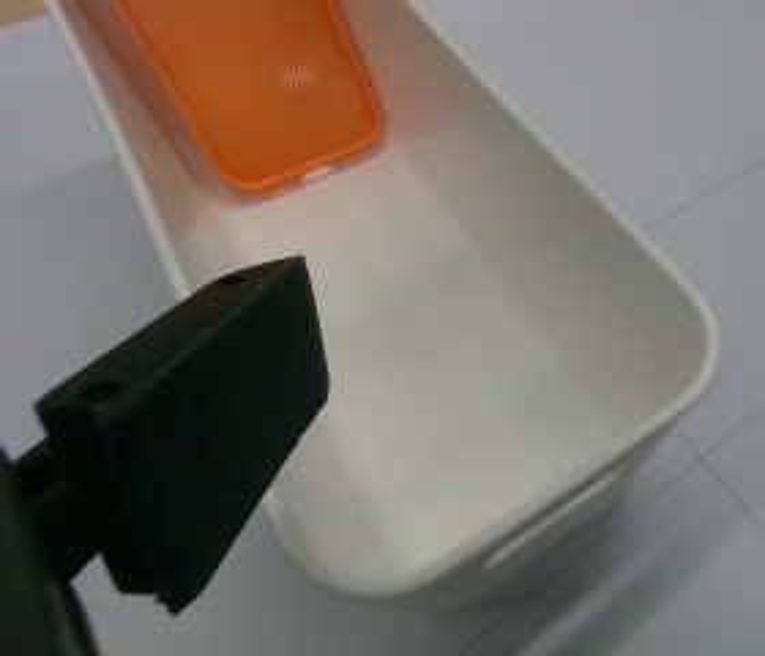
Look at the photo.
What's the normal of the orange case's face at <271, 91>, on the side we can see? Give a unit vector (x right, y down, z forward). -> x=0.22, y=0.33, z=-0.92
